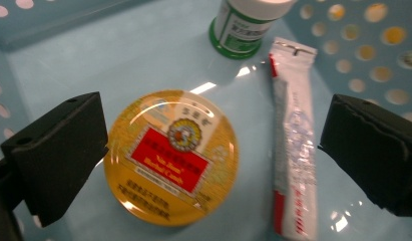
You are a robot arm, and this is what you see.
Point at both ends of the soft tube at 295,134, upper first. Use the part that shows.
293,35 and 296,240
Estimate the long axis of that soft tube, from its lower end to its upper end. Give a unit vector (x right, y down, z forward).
[0.12, -0.94, 0.33]
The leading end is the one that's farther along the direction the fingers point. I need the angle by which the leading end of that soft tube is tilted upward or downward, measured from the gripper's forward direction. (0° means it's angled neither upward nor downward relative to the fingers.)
54 degrees up
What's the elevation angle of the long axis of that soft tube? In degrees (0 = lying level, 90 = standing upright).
4 degrees
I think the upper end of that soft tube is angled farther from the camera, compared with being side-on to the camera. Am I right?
yes
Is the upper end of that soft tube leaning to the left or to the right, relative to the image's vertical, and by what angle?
1 degree left
